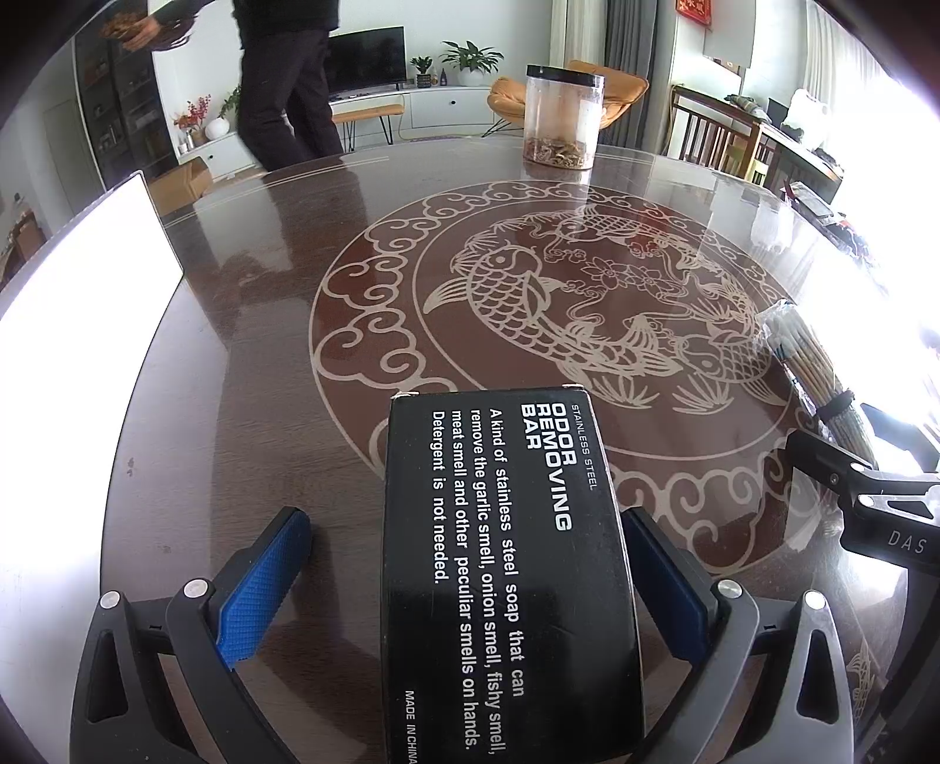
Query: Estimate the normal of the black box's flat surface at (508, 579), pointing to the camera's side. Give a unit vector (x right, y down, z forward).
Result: x=0.00, y=-0.64, z=-0.77
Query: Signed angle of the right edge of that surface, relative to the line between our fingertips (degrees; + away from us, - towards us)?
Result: -2
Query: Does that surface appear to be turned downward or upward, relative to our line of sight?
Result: Upward
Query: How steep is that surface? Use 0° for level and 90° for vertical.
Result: 1°
